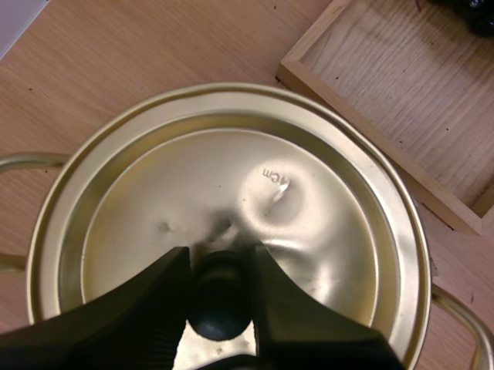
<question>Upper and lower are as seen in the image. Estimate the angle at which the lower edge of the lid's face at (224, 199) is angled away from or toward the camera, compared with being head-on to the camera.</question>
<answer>away from the camera by 4 degrees</answer>
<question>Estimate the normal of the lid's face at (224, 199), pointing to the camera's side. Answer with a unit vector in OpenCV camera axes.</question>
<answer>[-0.01, 0.02, -1.00]</answer>
